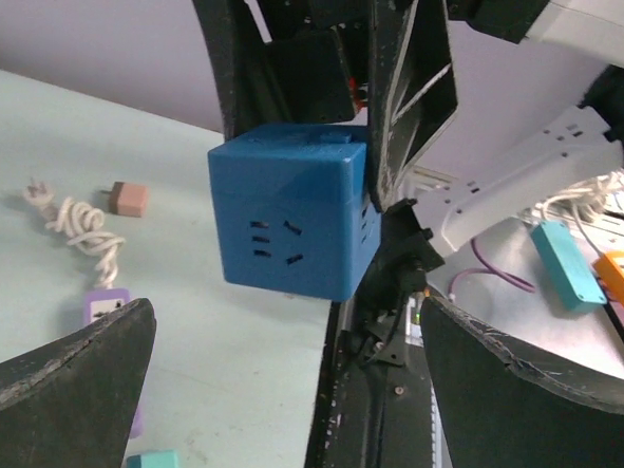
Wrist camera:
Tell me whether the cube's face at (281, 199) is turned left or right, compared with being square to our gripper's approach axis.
Left
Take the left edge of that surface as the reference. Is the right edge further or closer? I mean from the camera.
Closer
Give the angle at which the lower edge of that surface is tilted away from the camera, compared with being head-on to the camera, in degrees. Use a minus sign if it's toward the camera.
19
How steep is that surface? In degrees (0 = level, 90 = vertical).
72 degrees
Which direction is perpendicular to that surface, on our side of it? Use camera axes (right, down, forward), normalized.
(-0.32, 0.37, -0.87)
